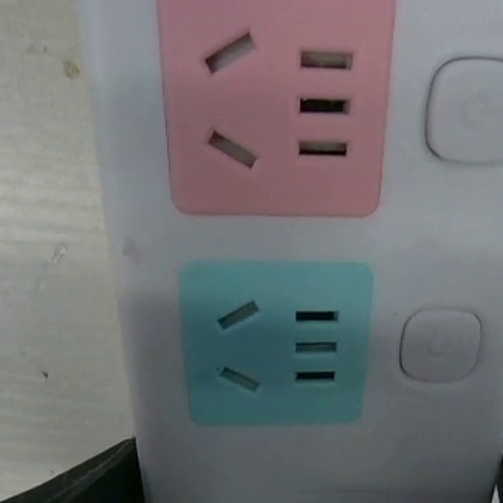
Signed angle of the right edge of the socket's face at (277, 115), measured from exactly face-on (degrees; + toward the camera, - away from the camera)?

2

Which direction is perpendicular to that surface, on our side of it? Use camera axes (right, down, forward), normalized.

x=-0.07, y=0.31, z=-0.95

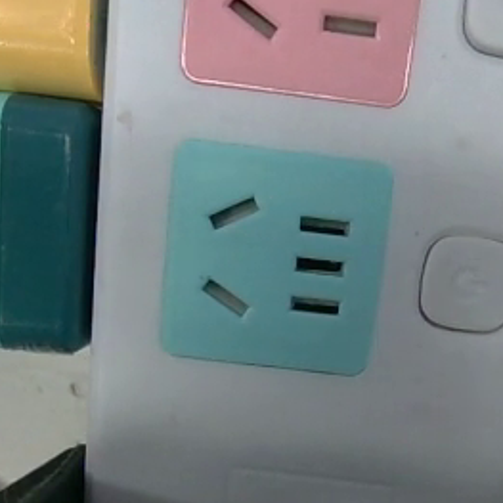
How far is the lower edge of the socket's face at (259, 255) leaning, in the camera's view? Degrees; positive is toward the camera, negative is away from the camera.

-7

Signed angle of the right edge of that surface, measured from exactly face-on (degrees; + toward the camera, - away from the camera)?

6

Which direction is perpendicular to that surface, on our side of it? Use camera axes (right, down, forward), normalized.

x=-0.11, y=0.12, z=-0.99

